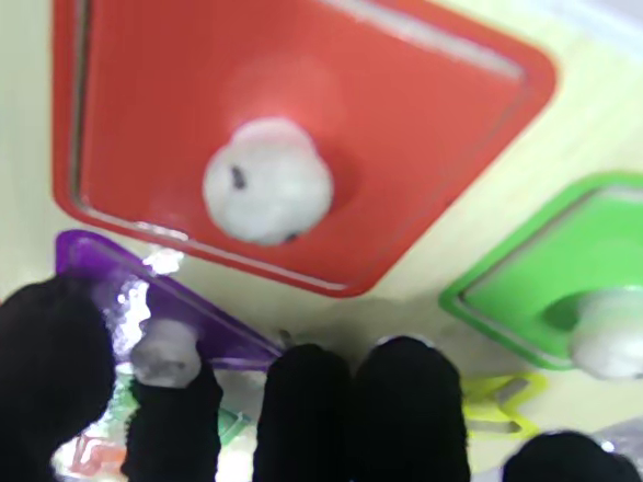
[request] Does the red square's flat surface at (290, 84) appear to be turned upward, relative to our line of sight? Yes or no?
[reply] No
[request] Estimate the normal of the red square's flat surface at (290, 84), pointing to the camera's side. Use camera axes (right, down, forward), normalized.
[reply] (-0.05, 0.77, -0.64)
